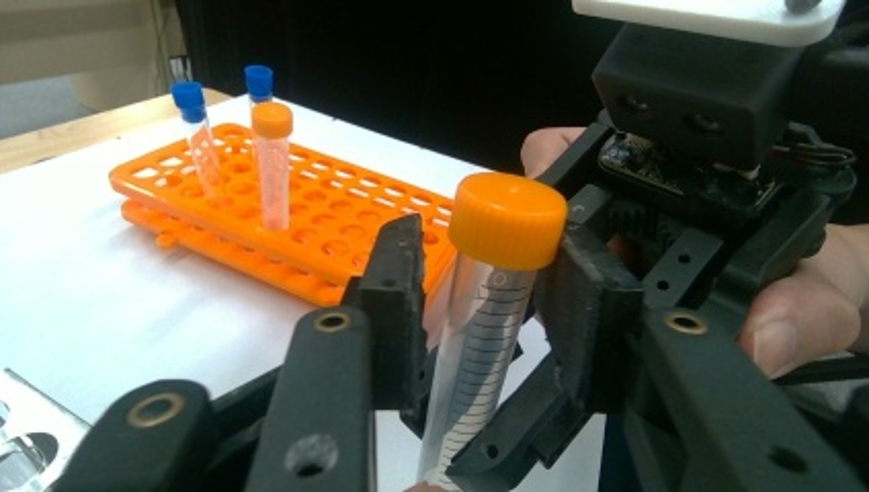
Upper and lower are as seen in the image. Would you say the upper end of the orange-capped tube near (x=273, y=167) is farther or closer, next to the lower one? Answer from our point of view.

closer

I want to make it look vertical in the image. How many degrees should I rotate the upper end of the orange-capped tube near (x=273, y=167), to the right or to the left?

turn it 3° right

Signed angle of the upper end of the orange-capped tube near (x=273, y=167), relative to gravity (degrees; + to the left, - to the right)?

-1

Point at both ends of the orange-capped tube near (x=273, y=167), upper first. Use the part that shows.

(x=270, y=103) and (x=276, y=228)

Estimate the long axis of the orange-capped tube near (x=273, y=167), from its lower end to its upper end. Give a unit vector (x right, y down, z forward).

[0.21, -0.68, -0.70]

